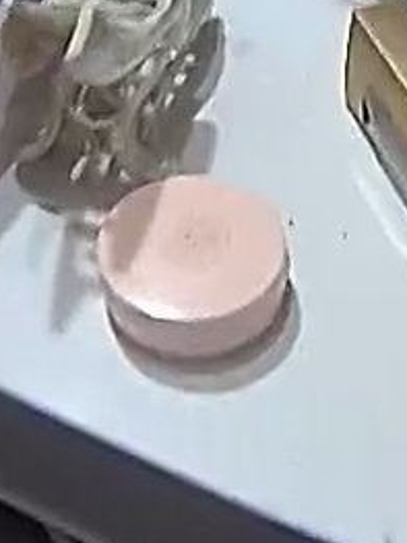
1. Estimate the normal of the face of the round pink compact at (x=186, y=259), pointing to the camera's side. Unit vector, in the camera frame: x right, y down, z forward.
[-0.02, -0.59, -0.81]
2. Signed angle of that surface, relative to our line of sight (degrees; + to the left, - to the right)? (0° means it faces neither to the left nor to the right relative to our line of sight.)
2
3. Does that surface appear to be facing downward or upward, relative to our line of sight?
Upward
